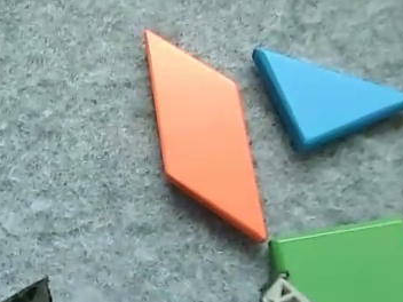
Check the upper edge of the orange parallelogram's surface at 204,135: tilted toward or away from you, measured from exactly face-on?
Away from me.
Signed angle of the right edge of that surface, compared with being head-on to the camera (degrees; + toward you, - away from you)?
-3
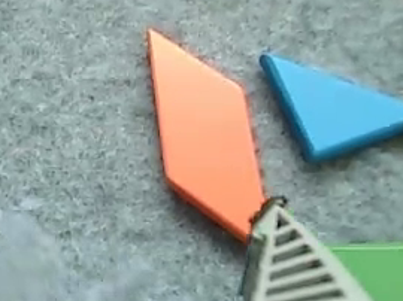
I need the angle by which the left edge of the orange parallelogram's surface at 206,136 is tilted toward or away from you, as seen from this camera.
Toward me by 4°.
